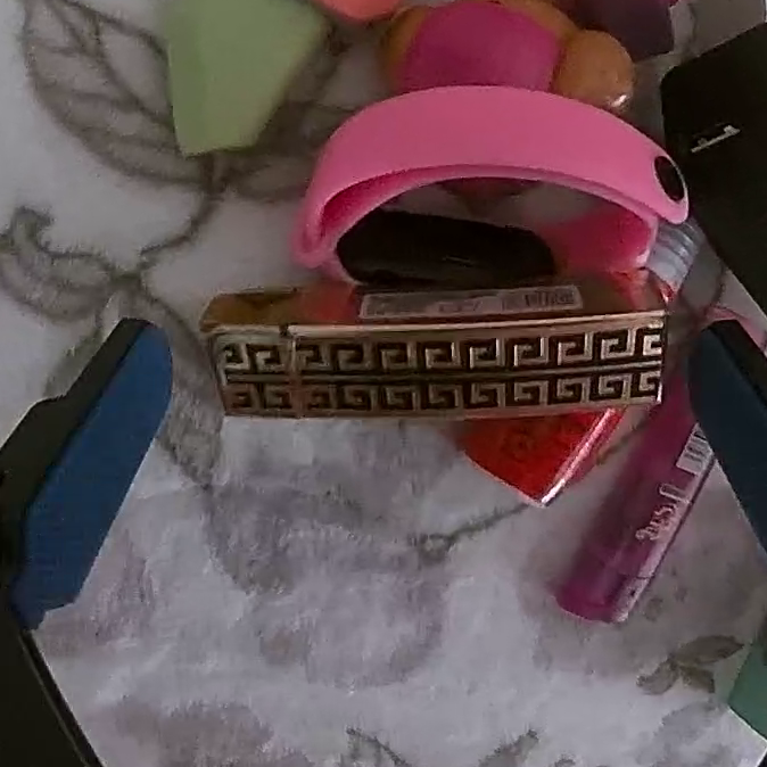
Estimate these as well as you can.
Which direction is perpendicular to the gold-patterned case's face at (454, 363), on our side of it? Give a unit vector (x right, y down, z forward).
[-0.10, 0.55, -0.83]
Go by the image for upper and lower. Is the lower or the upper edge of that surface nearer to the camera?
upper
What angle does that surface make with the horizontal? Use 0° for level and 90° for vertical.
26 degrees
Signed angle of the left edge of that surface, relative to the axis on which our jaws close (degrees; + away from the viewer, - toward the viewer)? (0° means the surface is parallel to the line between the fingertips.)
3
